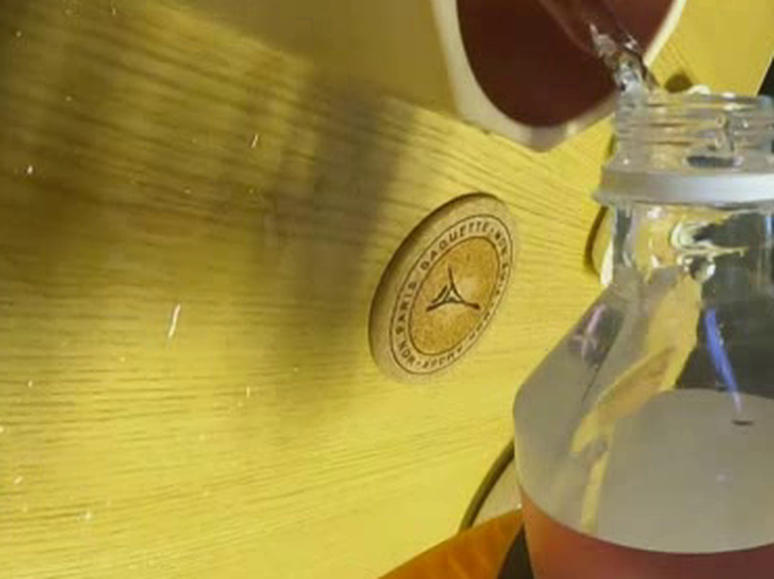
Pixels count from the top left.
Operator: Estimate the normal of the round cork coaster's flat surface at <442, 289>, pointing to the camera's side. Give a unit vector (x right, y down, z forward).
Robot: [0.68, 0.34, -0.65]
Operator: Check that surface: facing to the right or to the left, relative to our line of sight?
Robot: Right.
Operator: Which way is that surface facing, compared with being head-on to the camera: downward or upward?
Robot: Down.
